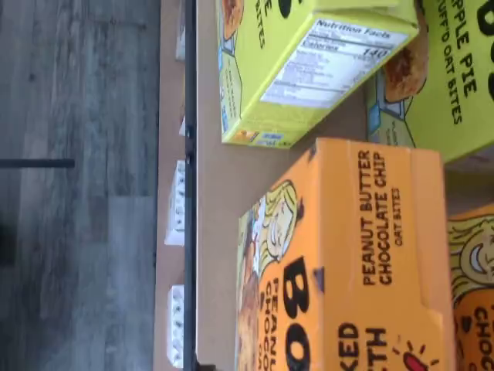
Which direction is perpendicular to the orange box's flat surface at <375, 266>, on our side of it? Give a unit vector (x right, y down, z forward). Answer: x=0.15, y=-0.27, z=-0.95
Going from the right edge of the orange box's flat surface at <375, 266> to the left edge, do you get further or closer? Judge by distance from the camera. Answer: closer
